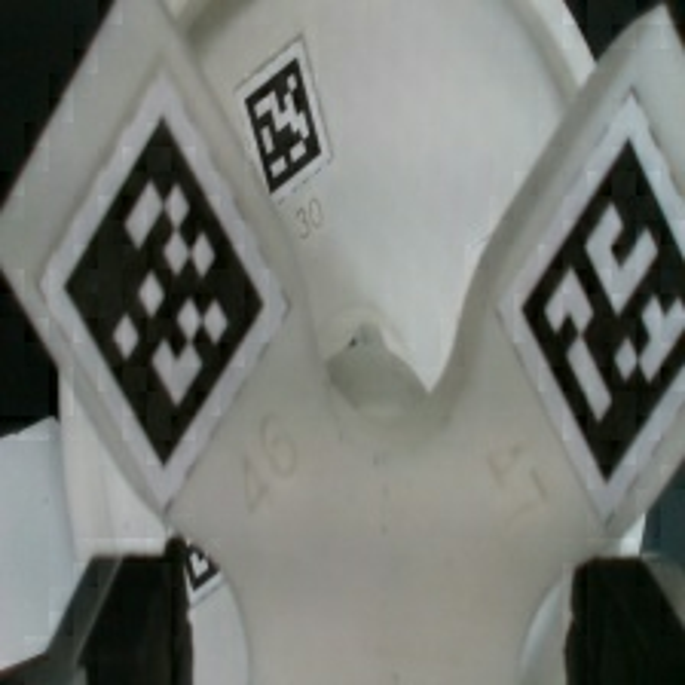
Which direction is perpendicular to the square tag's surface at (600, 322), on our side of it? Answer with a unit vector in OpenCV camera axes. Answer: [-0.05, 0.19, -0.98]
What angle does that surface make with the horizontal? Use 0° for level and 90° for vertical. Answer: 3 degrees.
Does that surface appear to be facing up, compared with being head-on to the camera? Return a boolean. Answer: False
